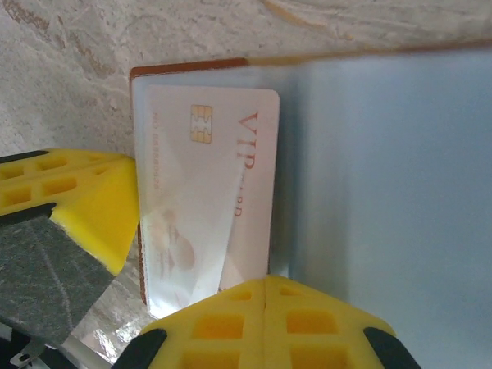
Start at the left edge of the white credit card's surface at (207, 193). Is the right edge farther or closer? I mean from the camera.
closer

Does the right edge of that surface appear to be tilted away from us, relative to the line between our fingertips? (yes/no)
no

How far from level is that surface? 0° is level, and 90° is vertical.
2 degrees

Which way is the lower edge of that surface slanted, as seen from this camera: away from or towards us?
away from us

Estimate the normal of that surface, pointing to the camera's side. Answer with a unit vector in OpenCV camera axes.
x=-0.59, y=0.20, z=-0.78

